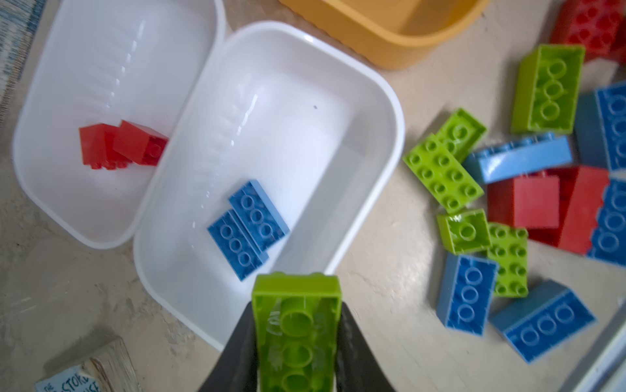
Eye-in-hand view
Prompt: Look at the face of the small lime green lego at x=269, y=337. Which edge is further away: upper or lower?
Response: lower

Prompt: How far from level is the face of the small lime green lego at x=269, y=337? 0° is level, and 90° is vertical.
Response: 12°

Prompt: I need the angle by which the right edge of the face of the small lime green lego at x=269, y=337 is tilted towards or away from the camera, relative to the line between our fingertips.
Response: 1° towards

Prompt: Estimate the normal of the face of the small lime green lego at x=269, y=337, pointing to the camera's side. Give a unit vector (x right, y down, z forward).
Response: (0.05, 0.22, -0.97)

